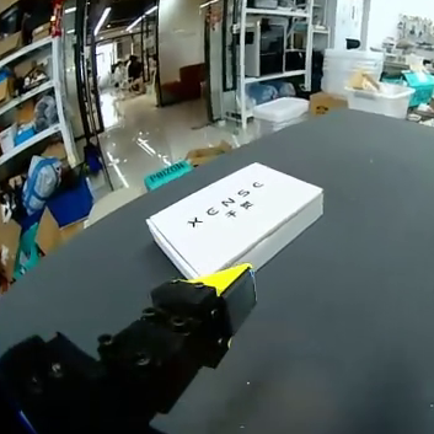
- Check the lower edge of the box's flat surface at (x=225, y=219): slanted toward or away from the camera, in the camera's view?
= Toward
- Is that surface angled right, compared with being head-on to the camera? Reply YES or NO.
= NO
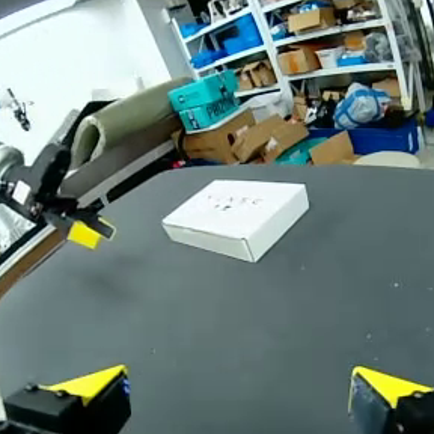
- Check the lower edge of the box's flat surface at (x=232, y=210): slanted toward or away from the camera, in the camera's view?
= Toward
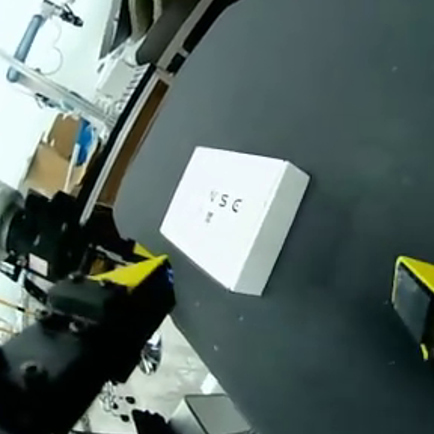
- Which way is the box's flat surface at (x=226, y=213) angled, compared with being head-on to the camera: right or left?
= Left
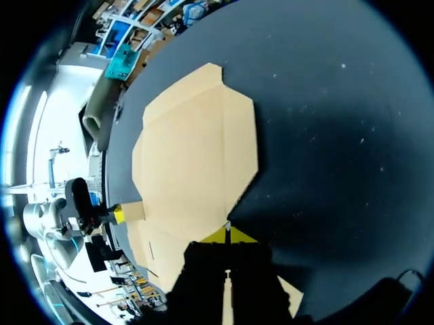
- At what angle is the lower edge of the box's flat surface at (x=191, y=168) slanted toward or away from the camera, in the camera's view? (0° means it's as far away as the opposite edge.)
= Toward by 3 degrees
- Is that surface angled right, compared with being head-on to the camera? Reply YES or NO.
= NO
